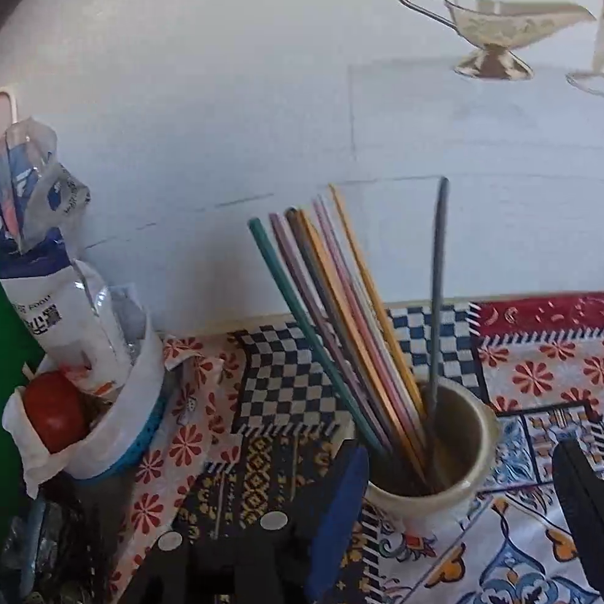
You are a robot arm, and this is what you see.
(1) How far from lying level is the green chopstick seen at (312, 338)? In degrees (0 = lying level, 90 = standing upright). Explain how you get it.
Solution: Ends: lower (382, 454); upper (252, 218)
Axis, upper to lower (right, down, forward): [0.48, 0.88, 0.05]
Up: [-0.26, -0.74, -0.62]
Result: 53 deg
